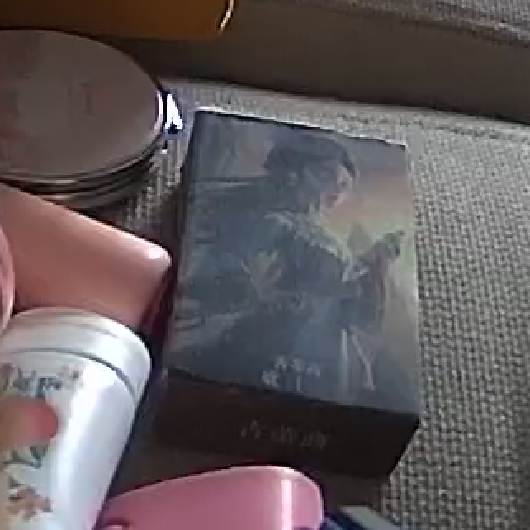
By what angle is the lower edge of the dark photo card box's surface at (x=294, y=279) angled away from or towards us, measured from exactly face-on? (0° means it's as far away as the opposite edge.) towards by 42 degrees
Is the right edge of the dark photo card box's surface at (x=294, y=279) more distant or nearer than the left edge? more distant
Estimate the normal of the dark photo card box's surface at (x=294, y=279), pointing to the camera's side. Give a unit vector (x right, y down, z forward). (0.19, -0.66, -0.72)
